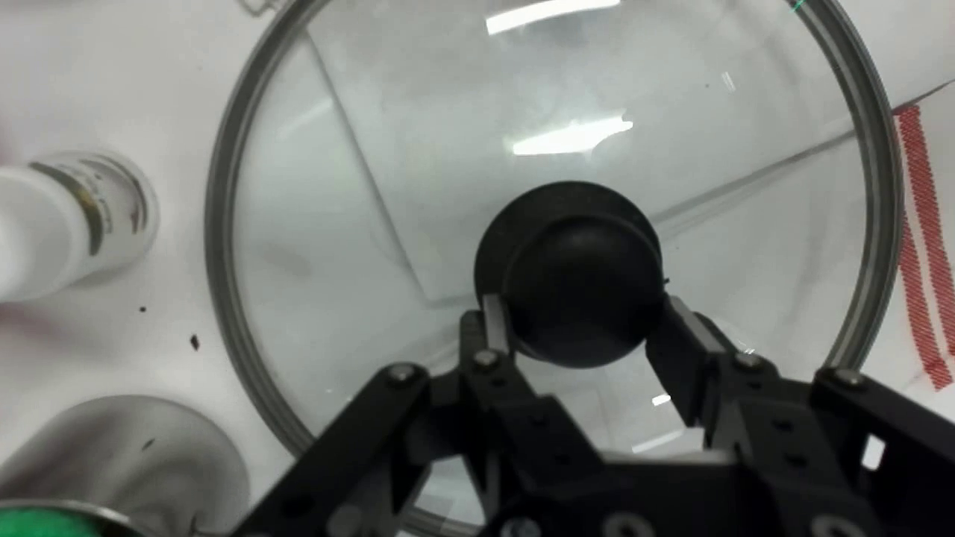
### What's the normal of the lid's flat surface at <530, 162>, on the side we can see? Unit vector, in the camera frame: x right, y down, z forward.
x=0.15, y=0.24, z=-0.96

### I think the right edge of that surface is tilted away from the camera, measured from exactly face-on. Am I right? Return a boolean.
true

